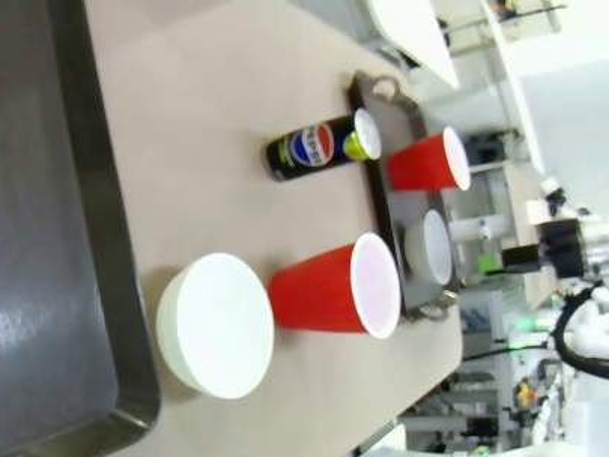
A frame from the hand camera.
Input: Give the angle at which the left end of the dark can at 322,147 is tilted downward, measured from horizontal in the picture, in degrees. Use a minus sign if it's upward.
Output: 15
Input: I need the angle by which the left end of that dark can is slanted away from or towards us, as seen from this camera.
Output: Away by 25 deg.
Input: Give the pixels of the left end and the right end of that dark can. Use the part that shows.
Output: 265,162 and 379,132
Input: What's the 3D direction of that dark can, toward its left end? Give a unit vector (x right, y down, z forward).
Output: x=-0.86, y=0.17, z=0.48
